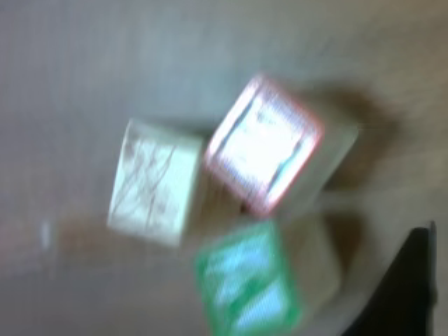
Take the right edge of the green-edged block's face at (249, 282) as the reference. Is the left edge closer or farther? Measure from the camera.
Farther
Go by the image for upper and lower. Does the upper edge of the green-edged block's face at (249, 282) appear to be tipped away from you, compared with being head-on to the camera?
Nope
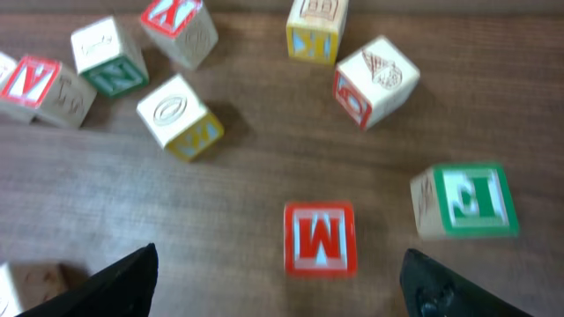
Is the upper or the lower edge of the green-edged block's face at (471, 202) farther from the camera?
Upper
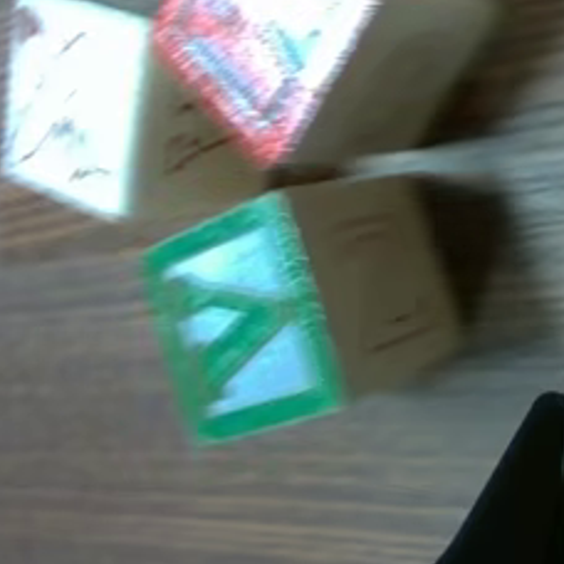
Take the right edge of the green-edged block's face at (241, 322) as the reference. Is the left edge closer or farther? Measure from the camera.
Farther
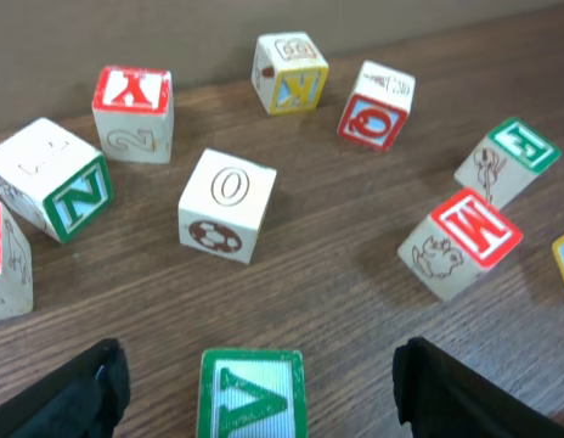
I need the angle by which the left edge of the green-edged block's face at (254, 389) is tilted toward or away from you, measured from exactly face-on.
6° toward
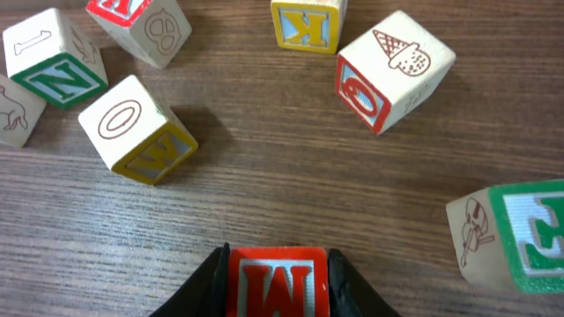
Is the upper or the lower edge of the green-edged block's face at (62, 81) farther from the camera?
Lower
